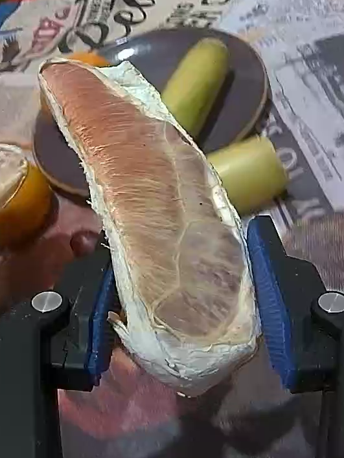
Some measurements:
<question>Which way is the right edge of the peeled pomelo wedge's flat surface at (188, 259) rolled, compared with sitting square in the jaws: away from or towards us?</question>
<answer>away from us</answer>
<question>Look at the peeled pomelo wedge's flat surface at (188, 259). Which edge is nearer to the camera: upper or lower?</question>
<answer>the lower edge</answer>
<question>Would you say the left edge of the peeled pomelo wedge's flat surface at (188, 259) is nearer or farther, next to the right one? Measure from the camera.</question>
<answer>nearer</answer>
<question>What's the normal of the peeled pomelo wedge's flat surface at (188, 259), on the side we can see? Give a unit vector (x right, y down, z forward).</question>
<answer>[0.22, -0.39, -0.89]</answer>
